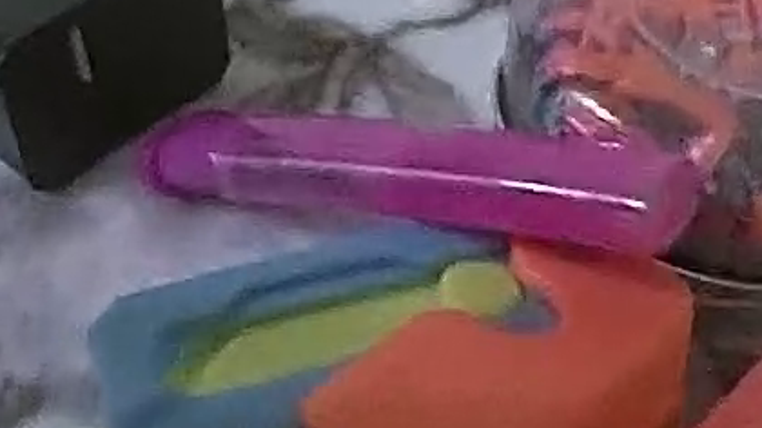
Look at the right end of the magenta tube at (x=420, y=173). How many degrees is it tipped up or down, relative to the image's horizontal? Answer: 7 degrees down.
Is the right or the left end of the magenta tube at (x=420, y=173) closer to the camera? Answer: Right.
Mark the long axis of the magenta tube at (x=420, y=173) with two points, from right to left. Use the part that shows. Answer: (x=697, y=216) and (x=140, y=149)
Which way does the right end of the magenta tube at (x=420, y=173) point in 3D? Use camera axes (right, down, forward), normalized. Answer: x=0.86, y=0.11, z=-0.50
